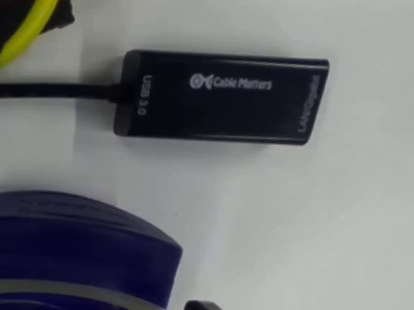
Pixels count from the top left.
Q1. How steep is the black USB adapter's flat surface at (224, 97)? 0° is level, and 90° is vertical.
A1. 2 degrees.

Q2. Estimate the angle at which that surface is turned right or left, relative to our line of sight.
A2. 26 degrees right.

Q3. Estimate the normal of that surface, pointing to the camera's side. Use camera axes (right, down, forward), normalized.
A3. (0.42, 0.15, -0.89)

